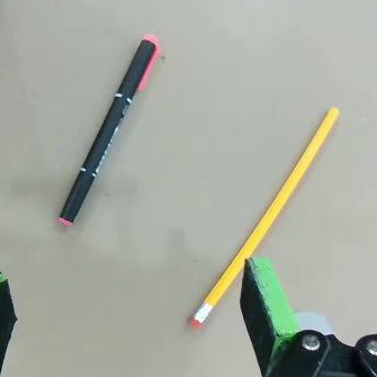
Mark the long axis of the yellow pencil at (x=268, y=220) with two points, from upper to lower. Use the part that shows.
(x=336, y=108) and (x=191, y=326)
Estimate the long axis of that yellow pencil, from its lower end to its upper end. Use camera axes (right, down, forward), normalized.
[0.58, -0.78, 0.24]
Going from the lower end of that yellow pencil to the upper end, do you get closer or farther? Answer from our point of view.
farther
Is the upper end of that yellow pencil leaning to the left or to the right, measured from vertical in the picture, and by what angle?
34° to the right
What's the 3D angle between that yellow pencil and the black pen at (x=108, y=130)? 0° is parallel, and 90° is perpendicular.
13°
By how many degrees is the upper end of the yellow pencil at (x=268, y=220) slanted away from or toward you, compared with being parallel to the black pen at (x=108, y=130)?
6° away from me
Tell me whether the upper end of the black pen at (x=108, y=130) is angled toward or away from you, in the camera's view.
away from me
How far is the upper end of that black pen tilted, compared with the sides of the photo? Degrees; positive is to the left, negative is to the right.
-26
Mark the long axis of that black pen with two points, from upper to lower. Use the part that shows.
(x=155, y=37) and (x=63, y=224)
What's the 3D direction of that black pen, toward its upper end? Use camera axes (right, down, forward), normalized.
[0.39, -0.90, 0.19]
